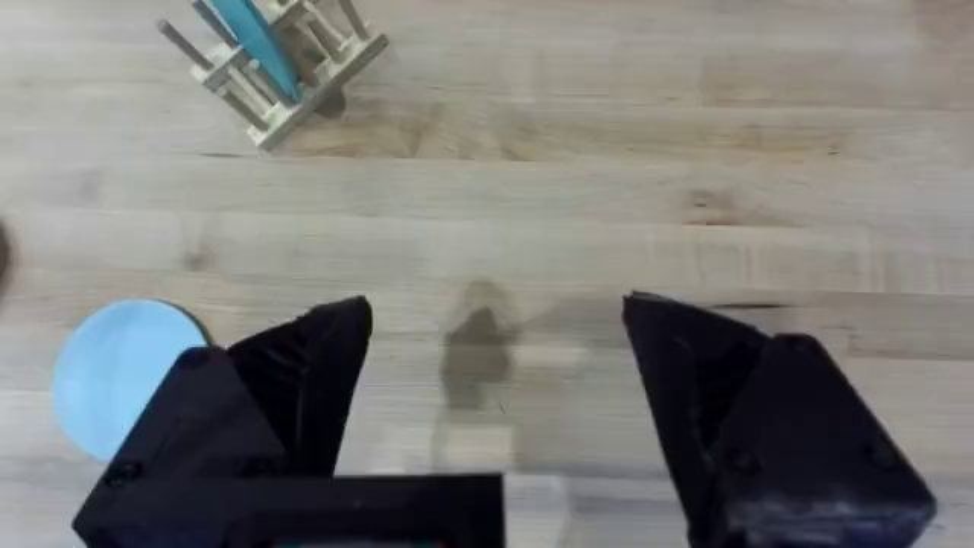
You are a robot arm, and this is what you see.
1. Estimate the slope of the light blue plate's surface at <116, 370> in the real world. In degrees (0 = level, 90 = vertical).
1 degree
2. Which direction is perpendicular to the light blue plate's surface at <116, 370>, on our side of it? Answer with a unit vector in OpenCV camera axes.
x=-0.04, y=-0.12, z=-0.99
